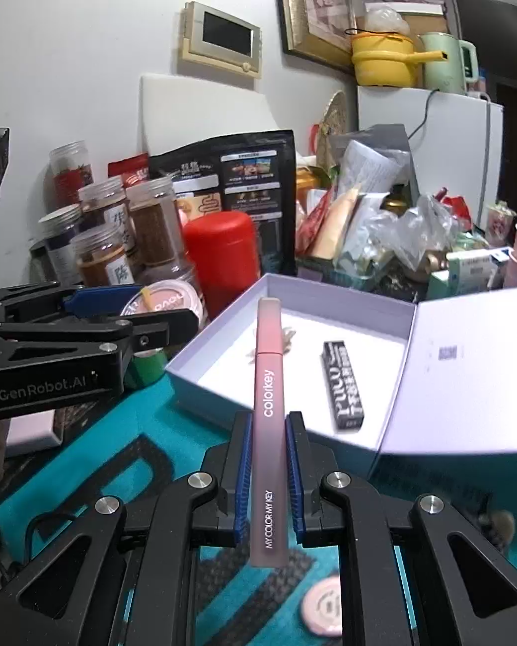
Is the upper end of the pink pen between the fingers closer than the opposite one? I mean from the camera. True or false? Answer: False.
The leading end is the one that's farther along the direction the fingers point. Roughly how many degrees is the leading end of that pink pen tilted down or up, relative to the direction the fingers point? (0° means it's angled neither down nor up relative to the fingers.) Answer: Up by 40°.
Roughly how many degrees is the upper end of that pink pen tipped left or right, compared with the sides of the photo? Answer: Left by 1°.
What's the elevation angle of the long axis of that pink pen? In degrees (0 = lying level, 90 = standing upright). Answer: 16°.
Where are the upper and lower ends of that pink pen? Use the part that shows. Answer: (267, 297) and (270, 567)
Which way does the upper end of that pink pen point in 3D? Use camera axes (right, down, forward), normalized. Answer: x=0.01, y=-0.79, z=0.61
